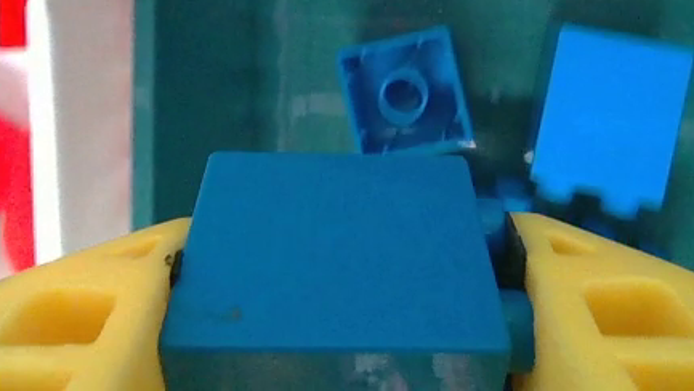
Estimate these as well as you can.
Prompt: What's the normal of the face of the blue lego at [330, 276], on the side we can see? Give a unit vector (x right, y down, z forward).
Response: [-0.01, -0.71, -0.71]

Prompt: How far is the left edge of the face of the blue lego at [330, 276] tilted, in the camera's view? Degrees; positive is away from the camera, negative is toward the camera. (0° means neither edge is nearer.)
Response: 2

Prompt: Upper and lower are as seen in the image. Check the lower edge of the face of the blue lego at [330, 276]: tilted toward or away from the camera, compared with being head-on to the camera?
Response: toward

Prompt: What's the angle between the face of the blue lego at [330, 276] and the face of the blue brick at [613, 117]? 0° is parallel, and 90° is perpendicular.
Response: 60°

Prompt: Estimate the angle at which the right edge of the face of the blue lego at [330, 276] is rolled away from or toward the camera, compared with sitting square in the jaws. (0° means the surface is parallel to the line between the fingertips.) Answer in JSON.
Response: {"direction": "none", "degrees": 0}

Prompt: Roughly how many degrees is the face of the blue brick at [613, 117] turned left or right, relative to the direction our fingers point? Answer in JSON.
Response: {"direction": "left", "degrees": 13}

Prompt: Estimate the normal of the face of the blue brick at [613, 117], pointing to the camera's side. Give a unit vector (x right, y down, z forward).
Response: [-0.19, 0.25, -0.95]

